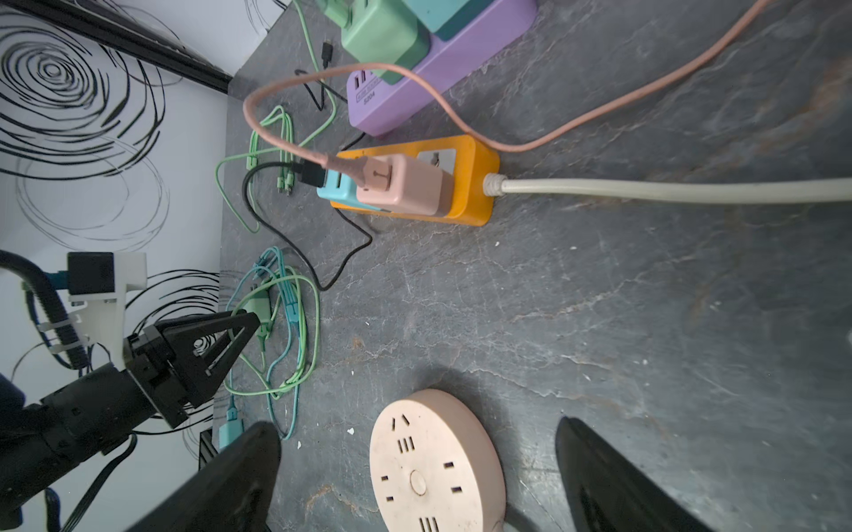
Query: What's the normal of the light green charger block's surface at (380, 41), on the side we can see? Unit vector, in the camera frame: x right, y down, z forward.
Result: [0.02, 0.97, -0.26]
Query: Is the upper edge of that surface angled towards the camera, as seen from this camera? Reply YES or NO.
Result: YES
